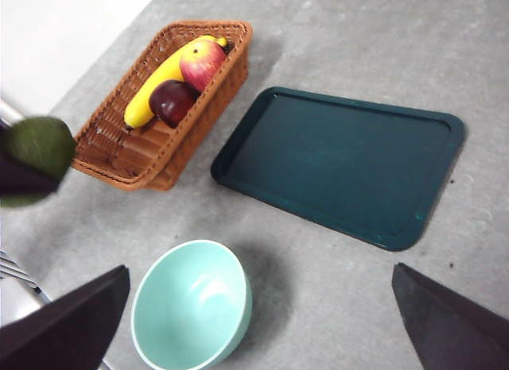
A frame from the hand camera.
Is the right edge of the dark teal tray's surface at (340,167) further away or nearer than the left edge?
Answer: Nearer.
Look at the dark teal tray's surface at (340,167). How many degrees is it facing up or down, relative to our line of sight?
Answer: Up by 34 degrees.
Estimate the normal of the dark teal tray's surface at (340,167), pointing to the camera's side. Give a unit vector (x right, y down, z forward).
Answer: [-0.39, -0.51, -0.76]
